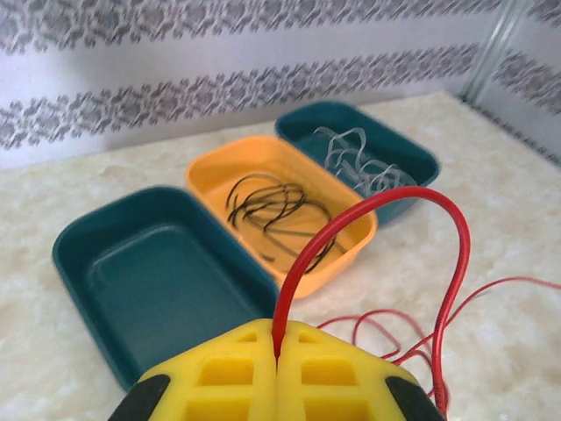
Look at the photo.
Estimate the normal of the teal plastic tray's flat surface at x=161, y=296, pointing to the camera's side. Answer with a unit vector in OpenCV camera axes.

(0.07, -0.68, -0.73)

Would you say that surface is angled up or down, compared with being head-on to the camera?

up

